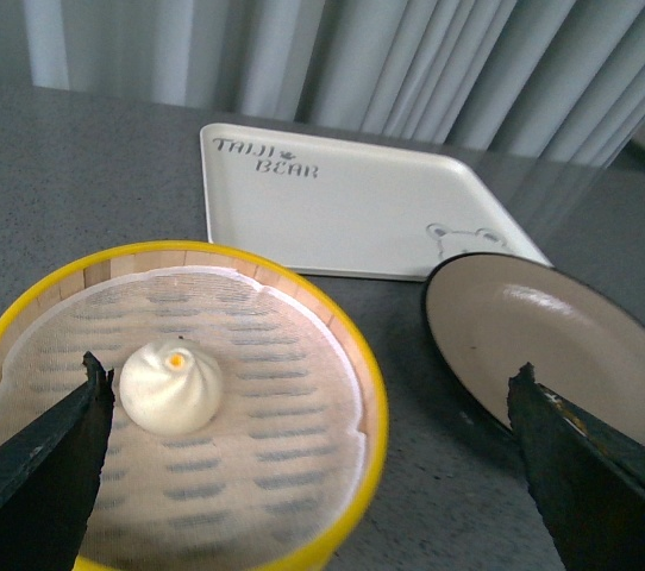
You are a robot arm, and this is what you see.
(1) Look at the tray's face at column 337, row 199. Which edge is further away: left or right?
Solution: the right edge
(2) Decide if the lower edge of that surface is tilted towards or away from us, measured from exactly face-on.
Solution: towards us
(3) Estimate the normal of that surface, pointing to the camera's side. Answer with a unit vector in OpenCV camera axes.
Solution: x=0.29, y=-0.74, z=-0.60
